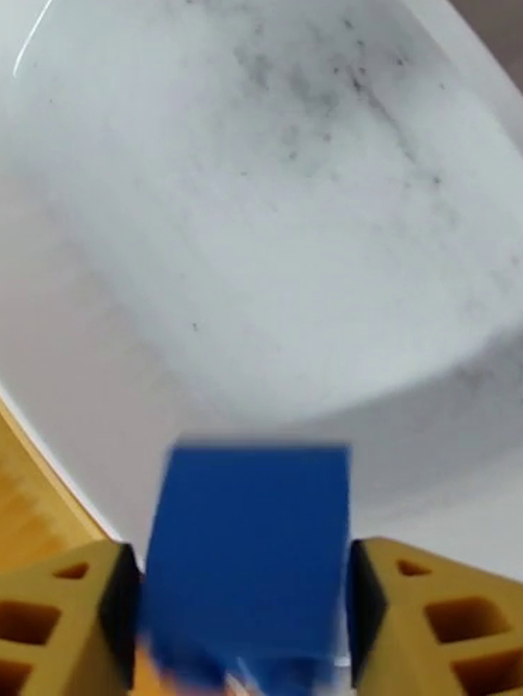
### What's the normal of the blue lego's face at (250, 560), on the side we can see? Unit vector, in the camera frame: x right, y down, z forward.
[-0.06, -0.68, -0.73]

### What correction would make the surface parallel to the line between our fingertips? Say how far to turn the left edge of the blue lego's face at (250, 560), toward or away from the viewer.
Turn it toward the viewer by 3 deg.

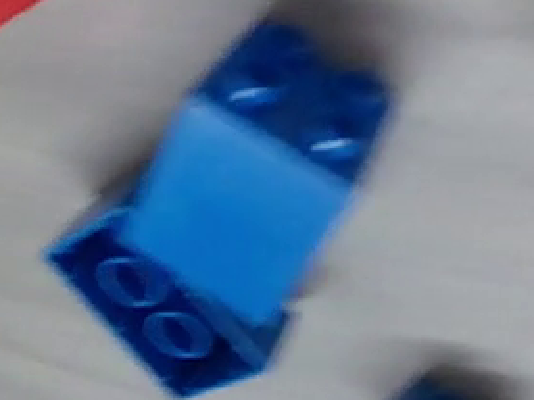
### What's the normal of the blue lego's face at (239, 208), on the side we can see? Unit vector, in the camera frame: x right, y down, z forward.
[-0.35, 0.54, -0.77]

